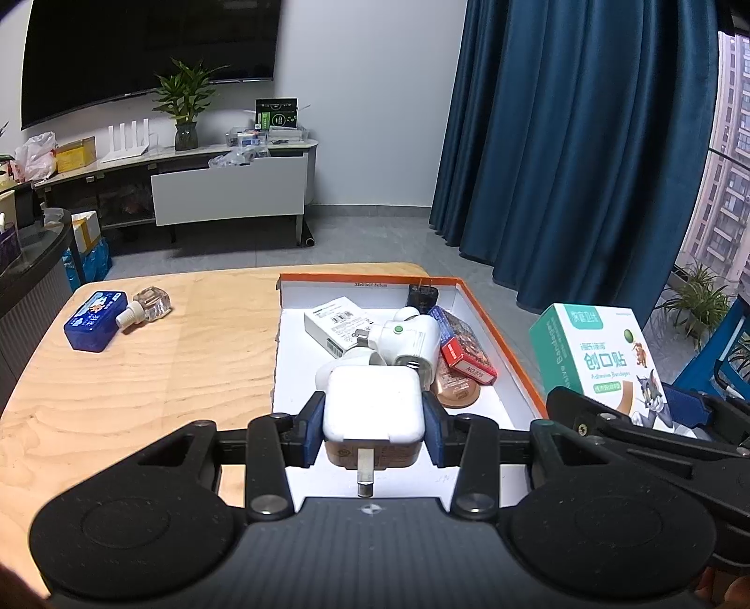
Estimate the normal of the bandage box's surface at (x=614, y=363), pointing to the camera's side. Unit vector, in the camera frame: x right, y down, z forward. (0.13, -0.59, -0.80)
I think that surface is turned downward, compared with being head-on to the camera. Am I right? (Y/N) N
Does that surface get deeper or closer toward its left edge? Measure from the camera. closer
